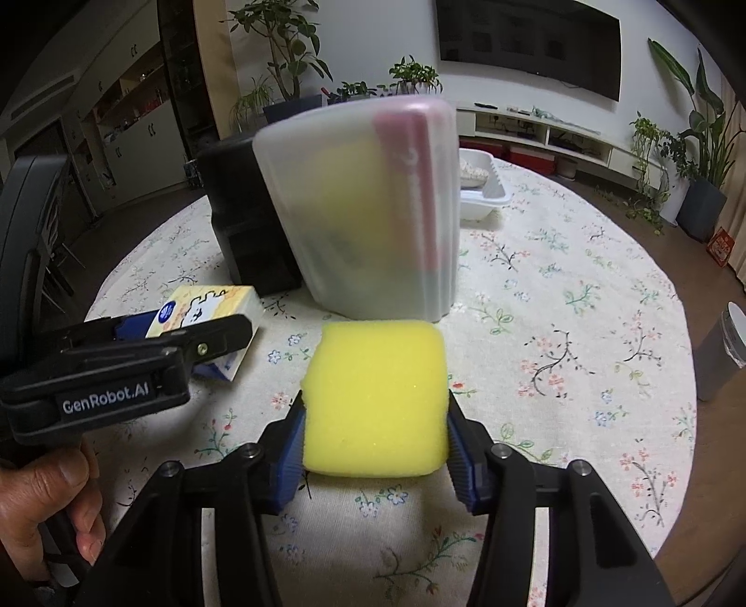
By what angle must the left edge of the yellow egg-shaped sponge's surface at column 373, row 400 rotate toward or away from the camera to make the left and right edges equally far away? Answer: turn it toward the camera by 4°
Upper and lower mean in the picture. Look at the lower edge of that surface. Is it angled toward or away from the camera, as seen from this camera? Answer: toward the camera
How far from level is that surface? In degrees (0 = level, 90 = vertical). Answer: 7°
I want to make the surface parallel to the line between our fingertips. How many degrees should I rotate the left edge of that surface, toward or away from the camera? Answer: turn it toward the camera by 4°
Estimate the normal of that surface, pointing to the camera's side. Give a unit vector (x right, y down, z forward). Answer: [-0.07, -0.61, -0.79]
